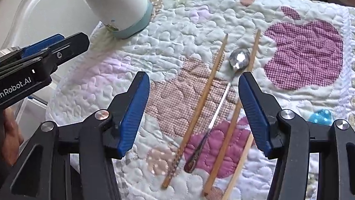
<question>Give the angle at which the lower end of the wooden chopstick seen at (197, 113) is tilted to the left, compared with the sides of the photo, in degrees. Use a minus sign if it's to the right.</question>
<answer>23</answer>
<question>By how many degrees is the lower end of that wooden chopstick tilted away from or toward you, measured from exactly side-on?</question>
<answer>toward me by 9 degrees</answer>
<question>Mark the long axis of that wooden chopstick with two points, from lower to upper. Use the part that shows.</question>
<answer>(162, 188) and (227, 34)</answer>
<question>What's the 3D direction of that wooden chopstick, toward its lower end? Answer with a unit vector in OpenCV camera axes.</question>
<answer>x=-0.40, y=0.90, z=-0.15</answer>
